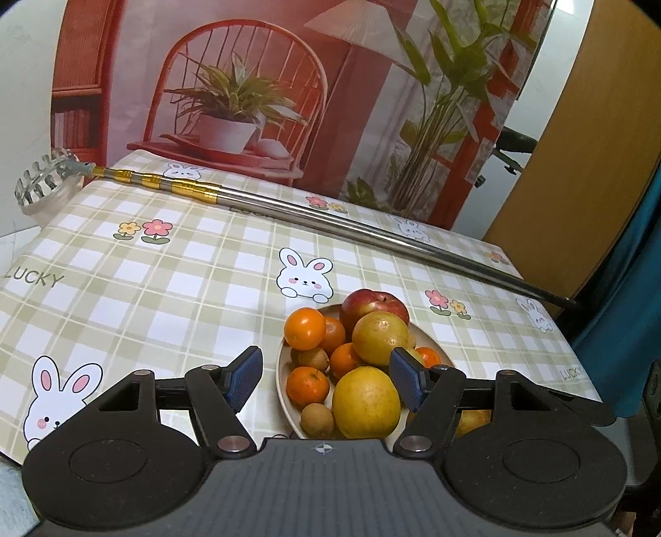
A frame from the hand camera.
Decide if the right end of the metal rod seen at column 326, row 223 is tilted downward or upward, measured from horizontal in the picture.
Downward
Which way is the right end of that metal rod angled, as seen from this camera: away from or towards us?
Away from us
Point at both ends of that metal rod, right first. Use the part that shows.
column 576, row 309 and column 70, row 166
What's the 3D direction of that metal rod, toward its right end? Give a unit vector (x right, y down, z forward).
(0.95, 0.24, 0.21)
